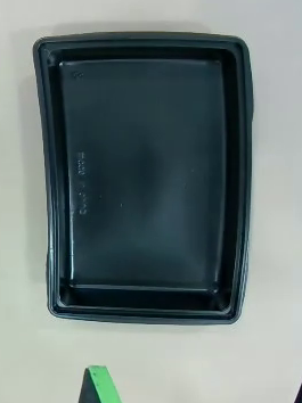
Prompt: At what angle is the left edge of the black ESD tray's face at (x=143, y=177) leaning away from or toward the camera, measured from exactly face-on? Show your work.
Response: Normal (right, down, forward): x=0.09, y=0.20, z=-0.98
Result: Toward the camera by 4 deg

